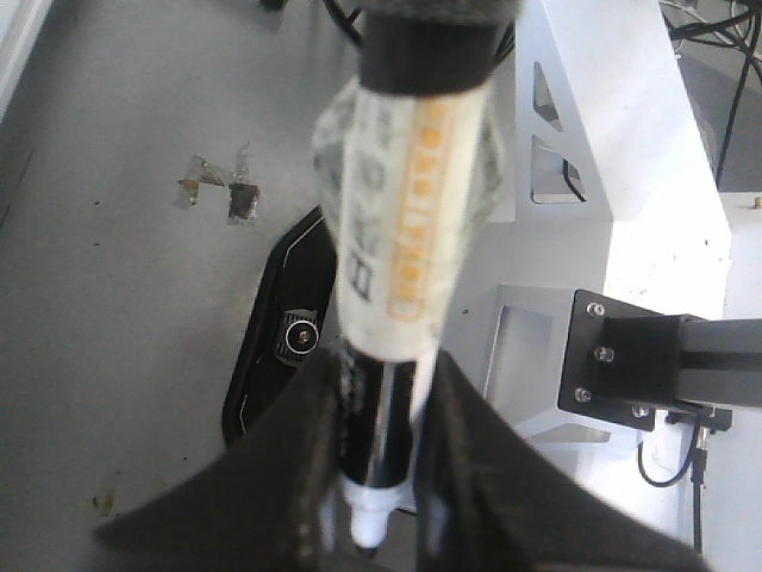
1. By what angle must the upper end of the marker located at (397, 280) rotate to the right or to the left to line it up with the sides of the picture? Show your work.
Ends: upper (430, 18); lower (364, 551)
Result: Turn it 7° left
